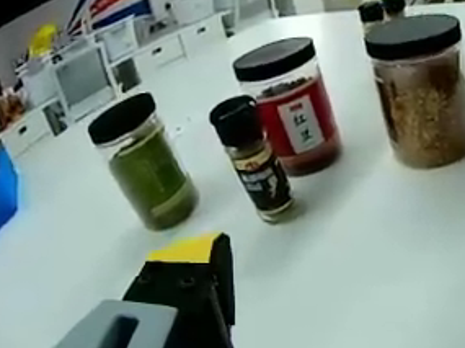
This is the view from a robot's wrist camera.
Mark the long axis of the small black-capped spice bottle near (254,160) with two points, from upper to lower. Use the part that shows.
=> (228,99) and (285,219)
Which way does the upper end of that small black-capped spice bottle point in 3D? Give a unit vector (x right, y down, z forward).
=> (-0.41, -0.79, -0.45)
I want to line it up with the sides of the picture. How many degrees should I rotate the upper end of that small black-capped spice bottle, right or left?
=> Turn it 25 deg right.
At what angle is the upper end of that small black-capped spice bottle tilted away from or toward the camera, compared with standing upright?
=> 1 deg away from the camera.
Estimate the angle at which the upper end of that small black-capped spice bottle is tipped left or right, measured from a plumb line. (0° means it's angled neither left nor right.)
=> 0 deg.
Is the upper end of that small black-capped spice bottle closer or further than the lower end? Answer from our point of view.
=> Closer.
